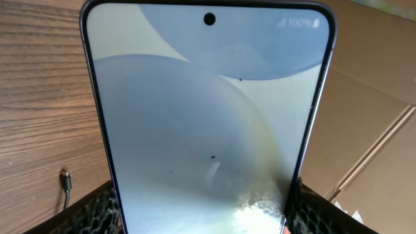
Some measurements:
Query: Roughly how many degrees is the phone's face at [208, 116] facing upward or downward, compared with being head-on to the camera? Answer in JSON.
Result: {"direction": "down", "degrees": 23}
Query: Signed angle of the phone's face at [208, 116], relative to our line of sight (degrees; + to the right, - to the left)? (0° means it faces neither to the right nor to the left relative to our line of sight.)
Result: 0
